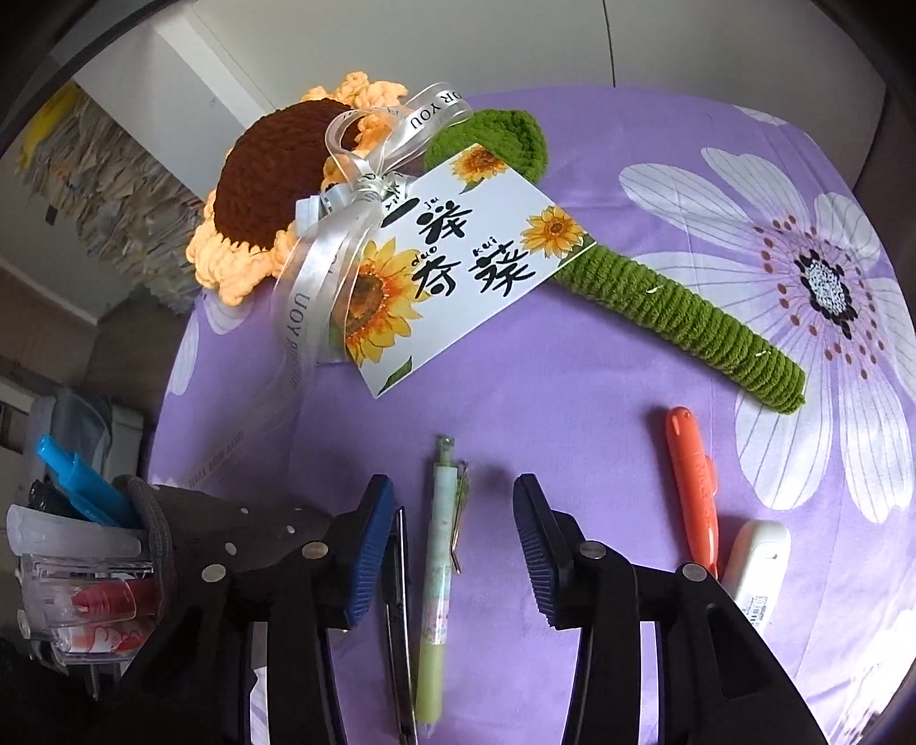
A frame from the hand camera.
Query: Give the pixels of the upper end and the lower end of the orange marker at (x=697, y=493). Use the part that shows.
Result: (x=677, y=407) and (x=707, y=580)
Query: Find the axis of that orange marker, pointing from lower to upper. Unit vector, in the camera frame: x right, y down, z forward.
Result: [-0.15, -0.92, 0.37]
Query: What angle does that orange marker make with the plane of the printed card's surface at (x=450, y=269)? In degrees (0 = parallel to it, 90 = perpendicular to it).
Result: 5°
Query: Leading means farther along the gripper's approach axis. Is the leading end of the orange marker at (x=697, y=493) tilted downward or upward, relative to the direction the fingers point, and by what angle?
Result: up by 56°
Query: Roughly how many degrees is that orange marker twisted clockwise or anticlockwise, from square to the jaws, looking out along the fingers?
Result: anticlockwise by 10°
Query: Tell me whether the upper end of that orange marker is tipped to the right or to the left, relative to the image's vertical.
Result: left
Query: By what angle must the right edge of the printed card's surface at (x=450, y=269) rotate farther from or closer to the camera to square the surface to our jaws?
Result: turn it farther from the camera by 17°
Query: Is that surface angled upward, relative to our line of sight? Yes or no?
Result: yes
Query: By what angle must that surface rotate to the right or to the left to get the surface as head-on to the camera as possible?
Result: turn it right by 21°
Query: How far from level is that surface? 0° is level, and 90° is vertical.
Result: 8°
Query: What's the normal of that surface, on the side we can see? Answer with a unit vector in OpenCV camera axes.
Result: [-0.29, -0.23, -0.93]
